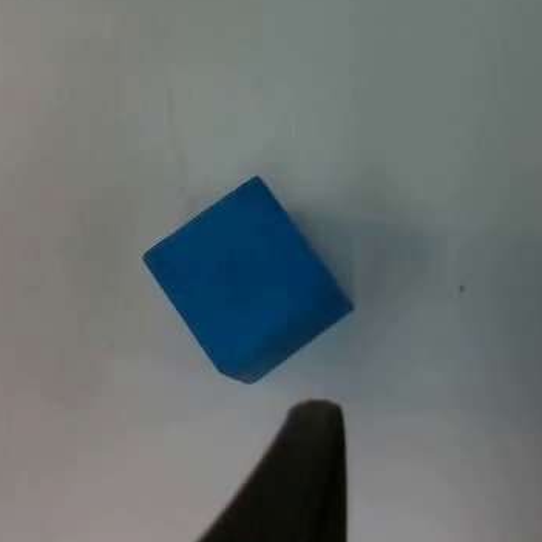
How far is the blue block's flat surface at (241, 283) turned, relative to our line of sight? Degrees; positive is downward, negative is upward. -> -11
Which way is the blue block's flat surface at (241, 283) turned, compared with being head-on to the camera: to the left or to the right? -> Left
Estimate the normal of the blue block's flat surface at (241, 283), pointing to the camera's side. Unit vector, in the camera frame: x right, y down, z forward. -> [-0.22, -0.20, -0.95]
